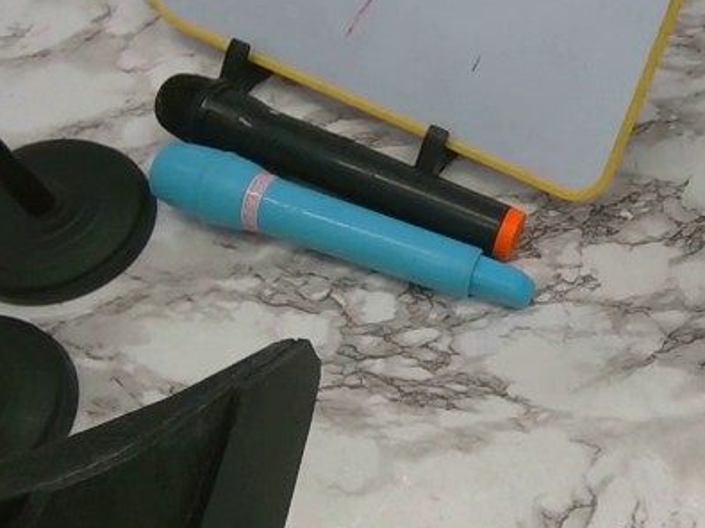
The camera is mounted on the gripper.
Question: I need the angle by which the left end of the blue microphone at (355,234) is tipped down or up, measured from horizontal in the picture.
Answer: 19 deg up

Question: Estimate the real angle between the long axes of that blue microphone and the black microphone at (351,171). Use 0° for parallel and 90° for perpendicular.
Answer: 4 deg

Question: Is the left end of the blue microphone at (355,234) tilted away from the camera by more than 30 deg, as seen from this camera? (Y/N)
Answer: N

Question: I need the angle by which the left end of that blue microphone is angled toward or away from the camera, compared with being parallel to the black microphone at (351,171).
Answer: 2 deg toward

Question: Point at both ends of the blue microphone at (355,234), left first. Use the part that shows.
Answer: (151,165) and (533,295)

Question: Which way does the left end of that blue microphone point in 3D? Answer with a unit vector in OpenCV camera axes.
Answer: x=-0.91, y=-0.32, z=0.25

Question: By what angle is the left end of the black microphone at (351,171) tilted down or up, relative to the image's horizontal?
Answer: 22 deg up

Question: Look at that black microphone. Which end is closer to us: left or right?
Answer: right

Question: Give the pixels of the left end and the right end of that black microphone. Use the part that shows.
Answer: (158,92) and (518,239)

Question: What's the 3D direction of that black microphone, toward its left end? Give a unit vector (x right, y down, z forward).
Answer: x=-0.88, y=-0.38, z=0.28

